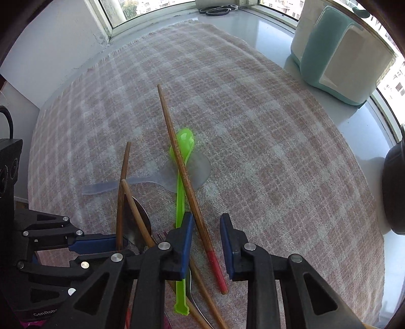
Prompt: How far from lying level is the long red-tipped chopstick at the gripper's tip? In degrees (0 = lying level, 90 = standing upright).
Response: 0°

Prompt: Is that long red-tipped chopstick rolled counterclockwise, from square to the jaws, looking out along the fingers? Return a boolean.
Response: True

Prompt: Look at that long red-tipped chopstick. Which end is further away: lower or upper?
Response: Upper

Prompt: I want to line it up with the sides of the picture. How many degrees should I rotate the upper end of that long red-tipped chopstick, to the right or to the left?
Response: Turn it 18° right

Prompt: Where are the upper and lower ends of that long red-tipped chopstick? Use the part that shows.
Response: <158, 84> and <226, 293>

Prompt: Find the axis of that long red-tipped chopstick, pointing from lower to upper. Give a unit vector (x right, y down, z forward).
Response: [-0.32, -0.89, 0.33]

